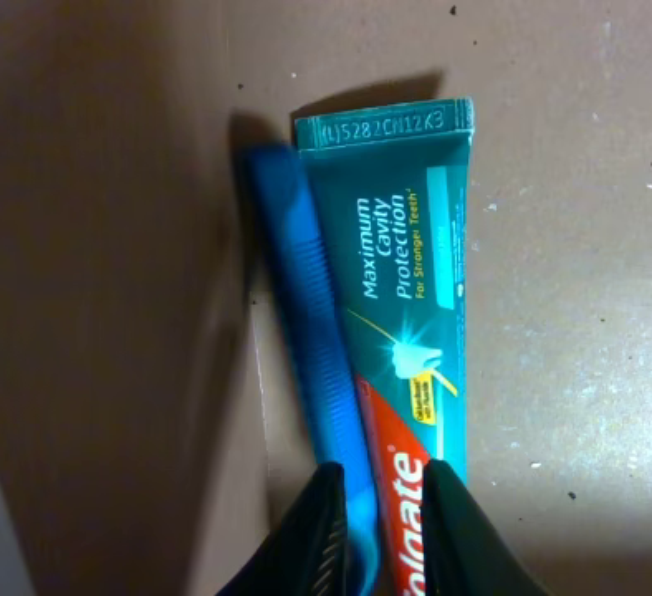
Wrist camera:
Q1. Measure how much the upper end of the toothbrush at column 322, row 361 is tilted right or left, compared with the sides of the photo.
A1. 14 deg left

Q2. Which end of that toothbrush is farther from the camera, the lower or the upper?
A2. lower

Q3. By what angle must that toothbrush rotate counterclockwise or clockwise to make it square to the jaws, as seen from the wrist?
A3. turn it 13 deg clockwise

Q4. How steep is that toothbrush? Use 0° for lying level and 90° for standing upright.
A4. 6 deg

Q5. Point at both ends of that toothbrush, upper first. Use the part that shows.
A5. column 267, row 145 and column 380, row 590

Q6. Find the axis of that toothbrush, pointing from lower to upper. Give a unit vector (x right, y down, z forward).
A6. (-0.23, -0.95, -0.21)

